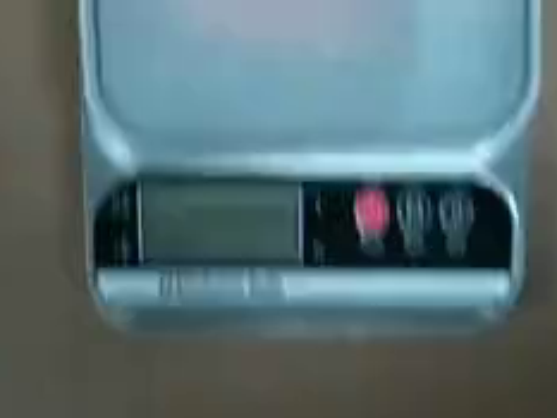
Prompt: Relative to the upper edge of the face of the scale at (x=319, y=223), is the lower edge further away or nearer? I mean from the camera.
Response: nearer

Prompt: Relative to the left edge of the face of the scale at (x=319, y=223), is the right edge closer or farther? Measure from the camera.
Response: farther

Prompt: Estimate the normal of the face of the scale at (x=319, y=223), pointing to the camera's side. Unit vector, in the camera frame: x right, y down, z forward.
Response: [0.10, -0.22, -0.97]

